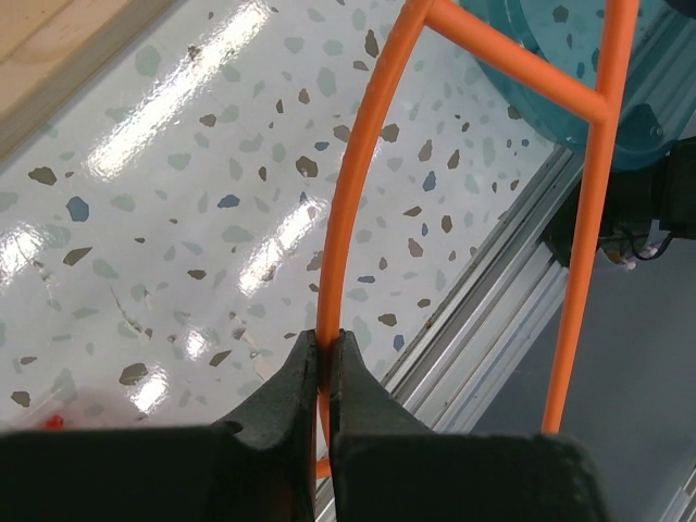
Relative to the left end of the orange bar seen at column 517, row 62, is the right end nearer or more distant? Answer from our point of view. more distant
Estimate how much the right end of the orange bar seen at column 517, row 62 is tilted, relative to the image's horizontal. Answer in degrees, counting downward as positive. 32
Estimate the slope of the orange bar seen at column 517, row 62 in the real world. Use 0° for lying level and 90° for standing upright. 8°
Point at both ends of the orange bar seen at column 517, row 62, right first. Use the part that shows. column 605, row 117 and column 430, row 8
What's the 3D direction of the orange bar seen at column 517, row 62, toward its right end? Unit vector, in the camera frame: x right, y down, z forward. [0.90, 0.33, 0.29]
